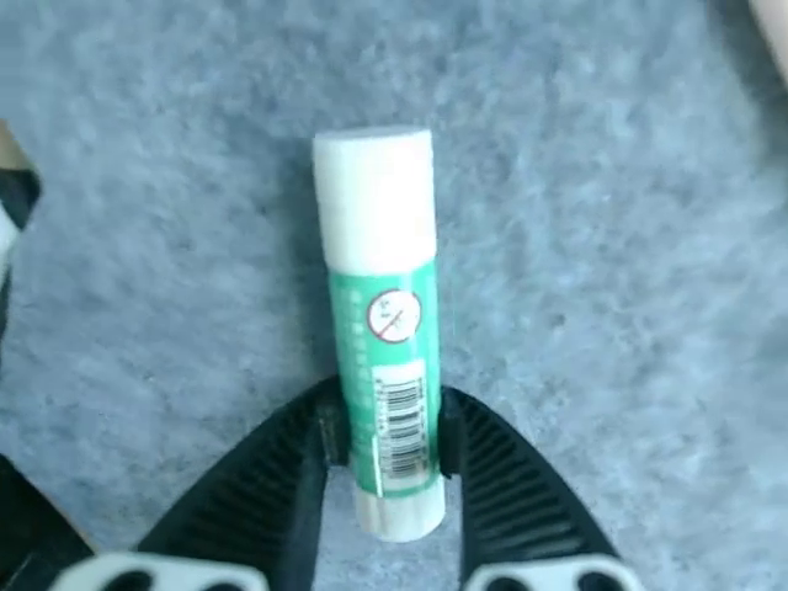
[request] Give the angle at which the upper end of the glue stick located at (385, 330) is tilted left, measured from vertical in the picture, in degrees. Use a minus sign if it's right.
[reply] 4
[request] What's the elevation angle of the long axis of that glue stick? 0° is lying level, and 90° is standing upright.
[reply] 0 degrees
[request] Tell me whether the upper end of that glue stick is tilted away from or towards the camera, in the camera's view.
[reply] towards the camera
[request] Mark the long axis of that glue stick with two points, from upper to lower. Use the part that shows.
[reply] (370, 128) and (400, 541)
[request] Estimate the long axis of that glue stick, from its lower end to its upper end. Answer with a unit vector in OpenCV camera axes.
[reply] [-0.06, -0.92, -0.39]
